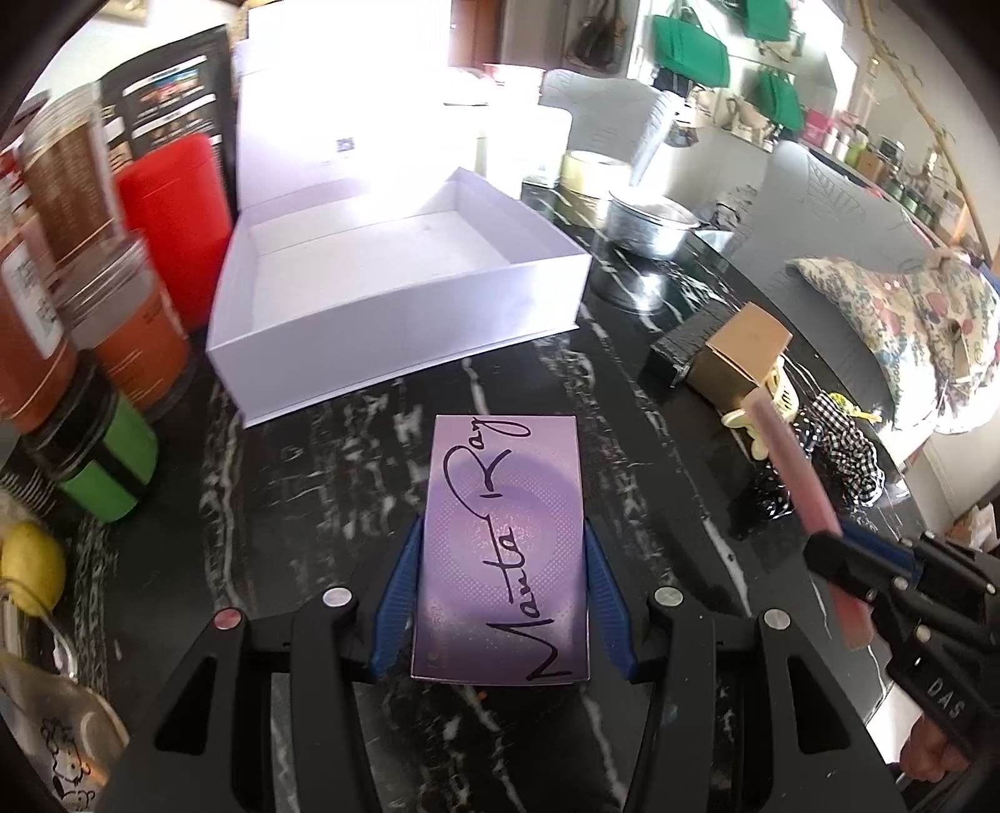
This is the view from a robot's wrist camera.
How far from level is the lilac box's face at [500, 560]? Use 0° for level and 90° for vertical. 7°
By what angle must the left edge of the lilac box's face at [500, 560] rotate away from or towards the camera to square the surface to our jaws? 0°
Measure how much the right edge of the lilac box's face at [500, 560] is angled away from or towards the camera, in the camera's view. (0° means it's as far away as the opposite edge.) 1° away
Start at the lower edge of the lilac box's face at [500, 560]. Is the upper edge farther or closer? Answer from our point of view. Farther
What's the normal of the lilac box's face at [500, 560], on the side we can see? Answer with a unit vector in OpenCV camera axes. (0.01, -0.56, -0.83)
